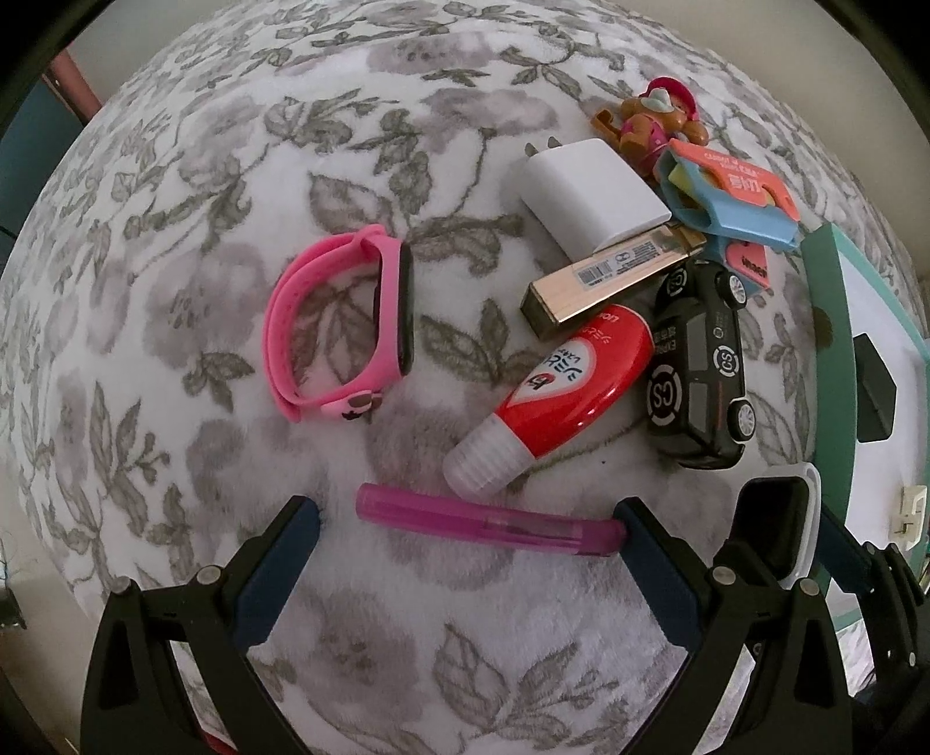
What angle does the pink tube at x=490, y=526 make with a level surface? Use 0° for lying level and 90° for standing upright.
3°
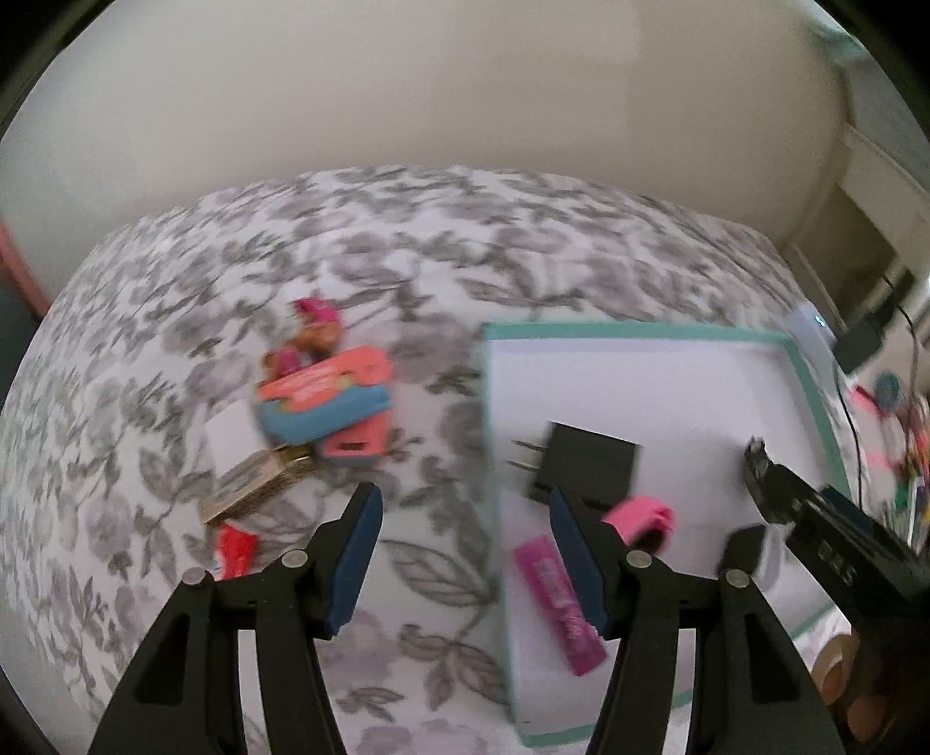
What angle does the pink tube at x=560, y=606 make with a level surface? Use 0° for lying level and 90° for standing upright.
0°
